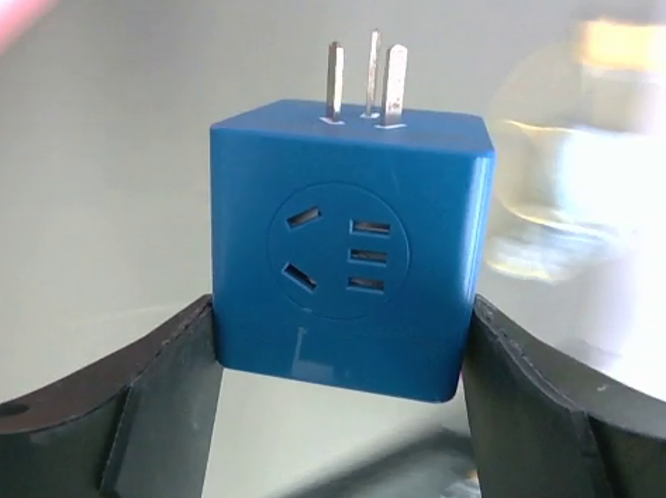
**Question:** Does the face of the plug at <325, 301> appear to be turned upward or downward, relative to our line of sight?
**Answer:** down

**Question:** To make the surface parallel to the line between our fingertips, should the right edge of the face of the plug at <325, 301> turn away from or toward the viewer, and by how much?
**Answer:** turn it away from the viewer by 9 degrees

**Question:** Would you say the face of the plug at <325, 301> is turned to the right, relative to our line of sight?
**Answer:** no

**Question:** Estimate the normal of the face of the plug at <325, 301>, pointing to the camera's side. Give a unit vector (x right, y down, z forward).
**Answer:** (-0.18, 0.36, -0.91)

